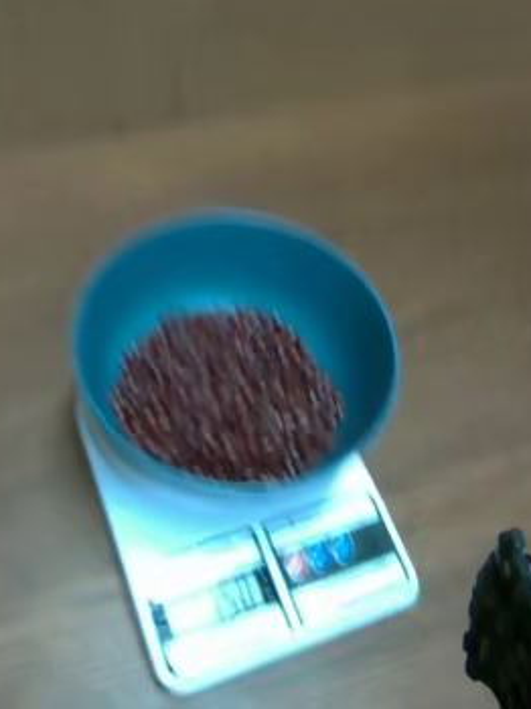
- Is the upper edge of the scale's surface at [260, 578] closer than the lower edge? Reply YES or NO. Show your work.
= Normal (right, down, forward): [0.23, -0.44, -0.87]
Result: NO
